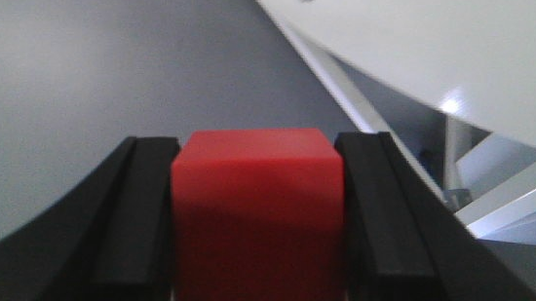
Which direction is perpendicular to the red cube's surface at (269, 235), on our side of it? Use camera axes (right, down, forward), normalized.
[0.03, 0.40, -0.92]

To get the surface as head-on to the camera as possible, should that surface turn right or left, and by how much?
turn it 2 degrees left

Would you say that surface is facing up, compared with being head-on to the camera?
no

